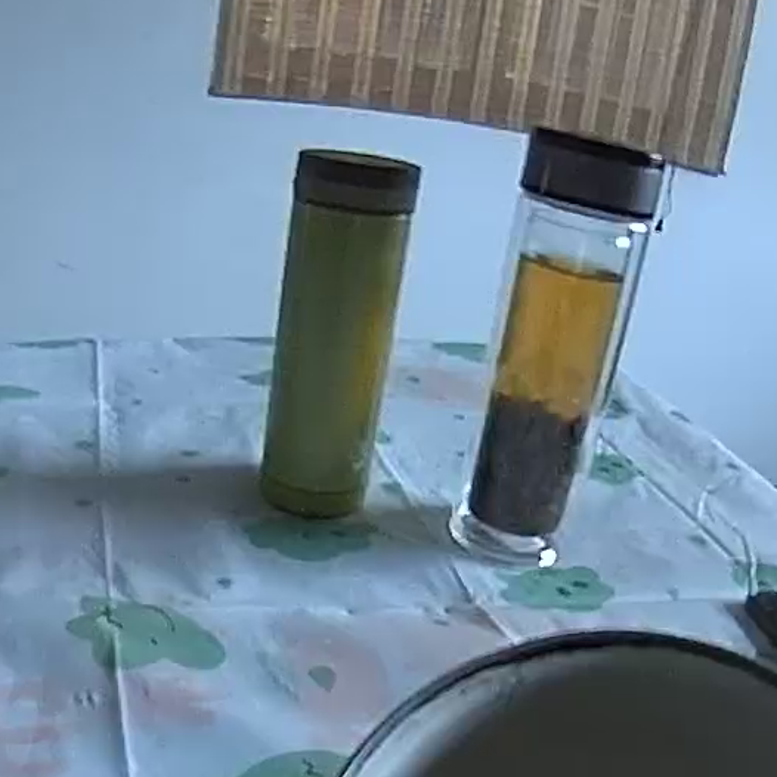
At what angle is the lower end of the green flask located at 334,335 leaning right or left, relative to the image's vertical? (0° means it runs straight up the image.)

9° left

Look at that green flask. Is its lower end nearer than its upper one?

Nope

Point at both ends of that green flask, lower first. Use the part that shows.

306,519 and 364,153

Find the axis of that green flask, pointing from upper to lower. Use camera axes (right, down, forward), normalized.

[-0.17, 0.93, 0.33]

